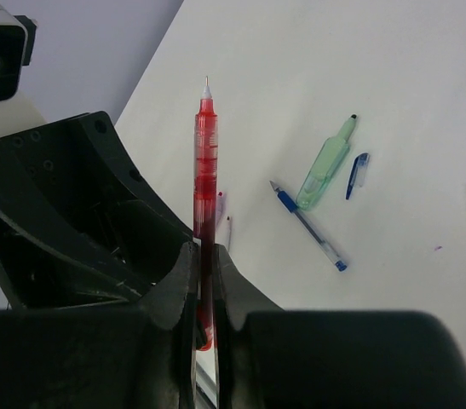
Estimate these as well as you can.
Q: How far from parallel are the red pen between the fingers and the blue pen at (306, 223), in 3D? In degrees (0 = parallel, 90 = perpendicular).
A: 59 degrees.
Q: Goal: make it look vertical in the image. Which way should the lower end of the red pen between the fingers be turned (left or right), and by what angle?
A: 0 degrees.
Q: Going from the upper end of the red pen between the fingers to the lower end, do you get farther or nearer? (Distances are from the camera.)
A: Farther.
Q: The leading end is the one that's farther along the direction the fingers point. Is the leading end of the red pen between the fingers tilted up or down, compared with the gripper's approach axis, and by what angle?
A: 54 degrees up.
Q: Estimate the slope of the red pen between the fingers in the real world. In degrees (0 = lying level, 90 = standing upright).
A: 28 degrees.
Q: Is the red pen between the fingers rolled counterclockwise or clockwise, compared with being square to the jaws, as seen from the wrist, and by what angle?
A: 1 degree clockwise.
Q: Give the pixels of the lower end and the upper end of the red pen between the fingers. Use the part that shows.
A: (206, 350) and (206, 77)
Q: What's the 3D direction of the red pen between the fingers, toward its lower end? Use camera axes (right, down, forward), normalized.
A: [-0.02, 0.97, 0.23]
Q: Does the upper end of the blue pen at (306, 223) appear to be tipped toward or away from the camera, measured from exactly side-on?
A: Away.
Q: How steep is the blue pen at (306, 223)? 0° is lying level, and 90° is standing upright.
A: 2 degrees.
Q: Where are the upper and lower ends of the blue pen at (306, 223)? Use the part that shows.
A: (270, 180) and (344, 269)
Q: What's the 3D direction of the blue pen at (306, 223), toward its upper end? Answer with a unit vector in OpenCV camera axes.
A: [-0.46, -0.67, 0.58]
